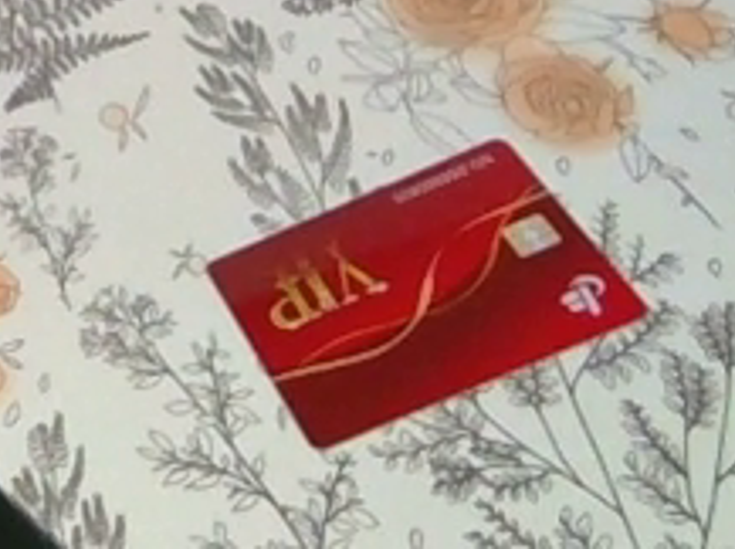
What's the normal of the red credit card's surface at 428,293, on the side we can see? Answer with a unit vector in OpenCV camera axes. [-0.05, -0.45, -0.89]
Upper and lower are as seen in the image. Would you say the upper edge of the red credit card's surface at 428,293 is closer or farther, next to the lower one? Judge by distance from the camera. farther
